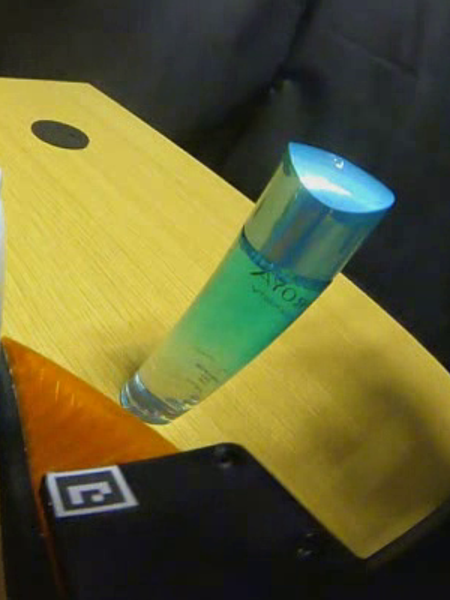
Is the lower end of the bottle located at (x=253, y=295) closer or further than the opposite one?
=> further
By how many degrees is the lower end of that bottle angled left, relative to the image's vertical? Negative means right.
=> 40
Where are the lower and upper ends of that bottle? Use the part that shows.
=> (x=134, y=414) and (x=347, y=161)
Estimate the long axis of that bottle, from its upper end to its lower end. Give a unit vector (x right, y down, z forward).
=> (-0.45, 0.61, 0.65)
